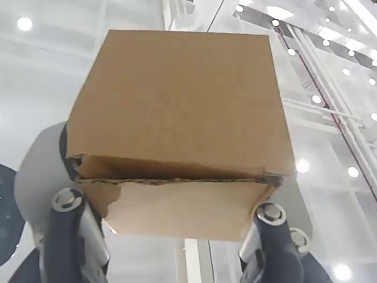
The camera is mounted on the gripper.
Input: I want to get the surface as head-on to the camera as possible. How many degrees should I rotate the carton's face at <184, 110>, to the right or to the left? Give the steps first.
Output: Normal (right, down, forward): [0.07, -0.60, -0.80]
Result: turn it left by 4 deg
